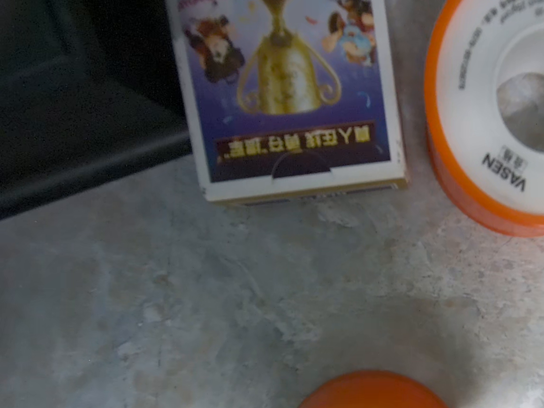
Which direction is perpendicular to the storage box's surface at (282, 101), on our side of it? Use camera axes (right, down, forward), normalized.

x=-0.42, y=-0.10, z=-0.90

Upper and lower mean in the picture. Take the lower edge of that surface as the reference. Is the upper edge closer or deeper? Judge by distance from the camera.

Deeper

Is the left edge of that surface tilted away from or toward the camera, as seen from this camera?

Away

